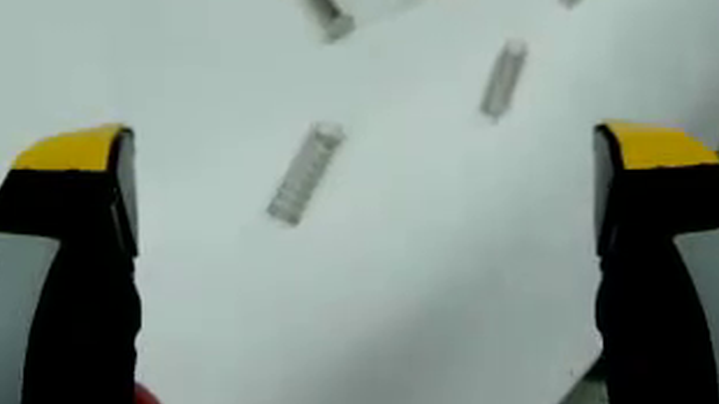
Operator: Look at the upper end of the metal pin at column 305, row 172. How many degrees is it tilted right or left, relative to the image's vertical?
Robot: Right by 28°.
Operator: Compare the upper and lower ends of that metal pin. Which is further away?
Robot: The upper end.
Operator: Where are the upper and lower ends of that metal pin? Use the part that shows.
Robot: column 331, row 123 and column 279, row 220
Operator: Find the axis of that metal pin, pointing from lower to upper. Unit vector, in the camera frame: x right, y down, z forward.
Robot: x=0.36, y=-0.86, z=0.36
